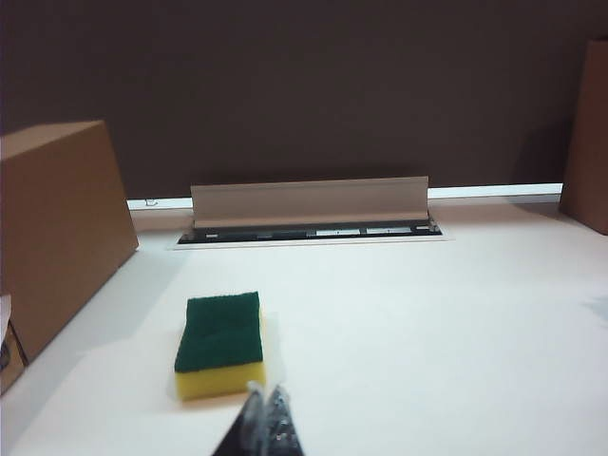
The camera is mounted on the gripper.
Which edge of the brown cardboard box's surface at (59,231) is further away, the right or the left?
right
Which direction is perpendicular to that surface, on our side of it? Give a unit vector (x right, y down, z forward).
(0.99, -0.04, -0.11)
